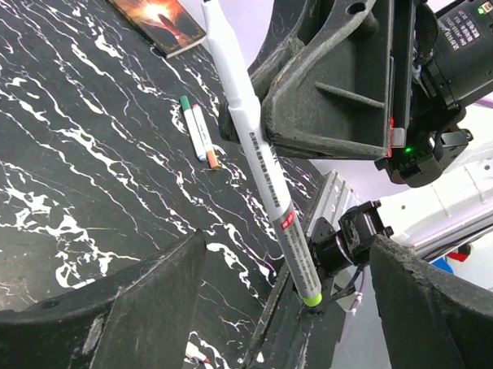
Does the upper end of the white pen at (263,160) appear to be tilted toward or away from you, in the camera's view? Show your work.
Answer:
Ends: upper (205,0); lower (315,305)
Axis, lower to upper (right, down, forward): (-0.33, -0.82, -0.46)
Result: toward
